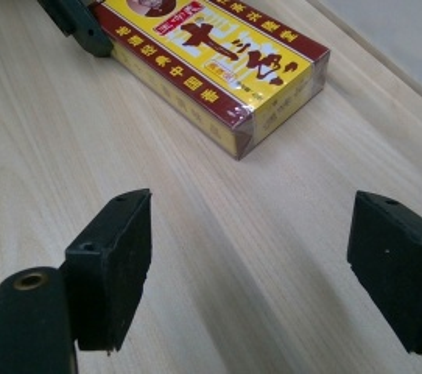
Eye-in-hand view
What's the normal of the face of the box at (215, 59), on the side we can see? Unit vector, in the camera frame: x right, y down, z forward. x=-0.15, y=-0.44, z=-0.89
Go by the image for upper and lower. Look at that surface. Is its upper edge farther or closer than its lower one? farther
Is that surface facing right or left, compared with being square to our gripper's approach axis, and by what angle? left by 11°
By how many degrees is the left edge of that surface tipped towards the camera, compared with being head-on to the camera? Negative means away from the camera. -12
